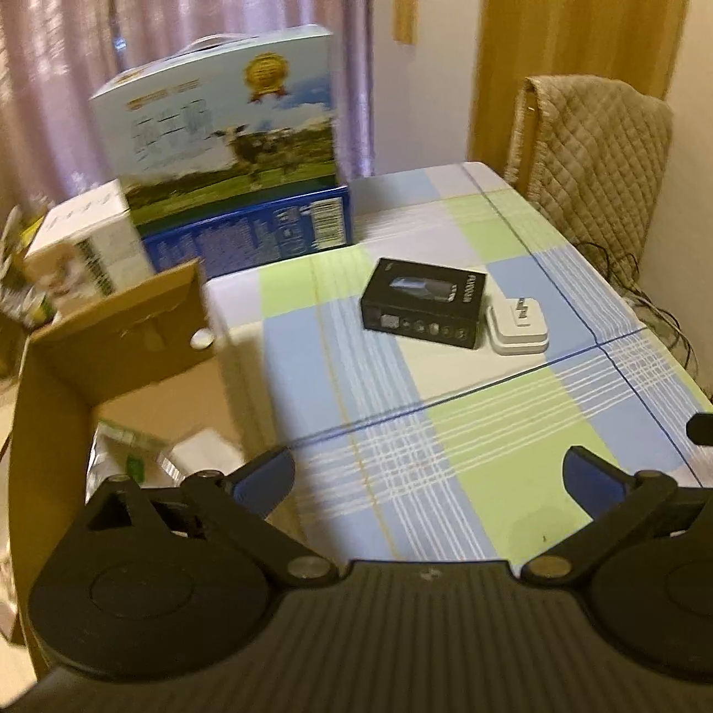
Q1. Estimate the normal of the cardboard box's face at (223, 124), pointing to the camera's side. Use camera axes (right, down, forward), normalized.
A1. [0.25, 0.75, -0.62]

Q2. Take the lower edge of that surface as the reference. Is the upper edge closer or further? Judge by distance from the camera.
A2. closer

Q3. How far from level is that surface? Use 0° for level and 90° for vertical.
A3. 90 degrees

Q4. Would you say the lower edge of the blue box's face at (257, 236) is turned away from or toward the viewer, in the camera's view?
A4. away

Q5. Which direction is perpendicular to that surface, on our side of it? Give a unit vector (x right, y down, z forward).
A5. [0.23, 0.75, -0.62]

